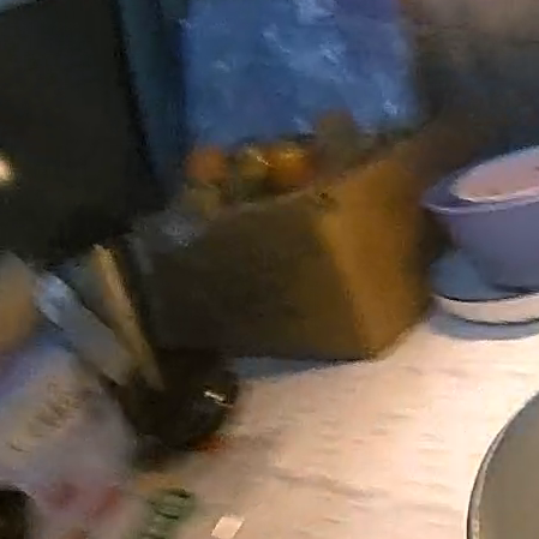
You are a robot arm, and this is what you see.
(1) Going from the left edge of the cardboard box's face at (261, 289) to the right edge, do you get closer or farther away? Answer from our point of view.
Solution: Closer
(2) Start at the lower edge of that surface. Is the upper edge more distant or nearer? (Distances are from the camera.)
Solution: Nearer
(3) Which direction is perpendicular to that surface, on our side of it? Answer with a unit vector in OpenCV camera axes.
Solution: x=-0.59, y=0.50, z=-0.63
